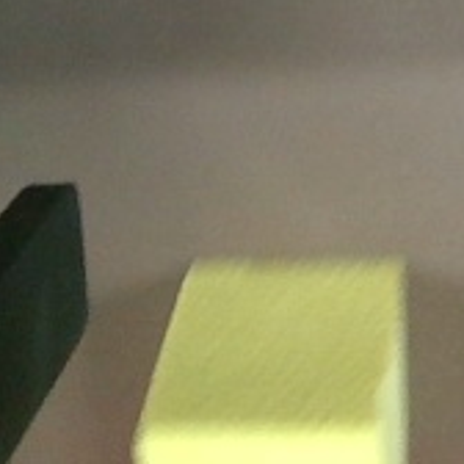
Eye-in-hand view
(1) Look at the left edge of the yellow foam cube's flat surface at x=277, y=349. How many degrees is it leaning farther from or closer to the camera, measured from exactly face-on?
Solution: 5° farther.
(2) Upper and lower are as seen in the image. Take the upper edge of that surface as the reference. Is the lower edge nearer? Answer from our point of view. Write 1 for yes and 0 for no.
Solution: 1
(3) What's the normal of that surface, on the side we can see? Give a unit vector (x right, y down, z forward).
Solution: x=-0.06, y=-0.83, z=-0.55
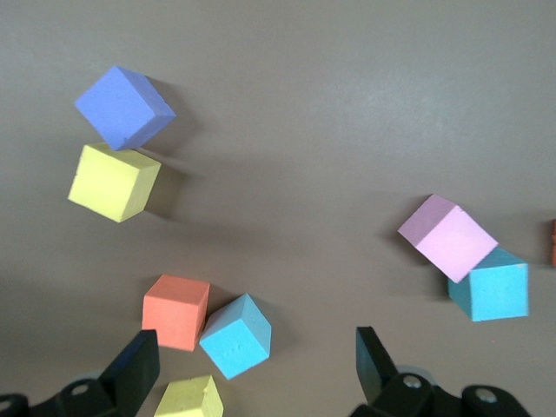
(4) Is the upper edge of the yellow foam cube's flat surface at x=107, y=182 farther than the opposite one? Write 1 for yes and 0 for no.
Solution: 0
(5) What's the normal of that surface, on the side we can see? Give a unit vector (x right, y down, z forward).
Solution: x=-0.02, y=0.22, z=-0.98
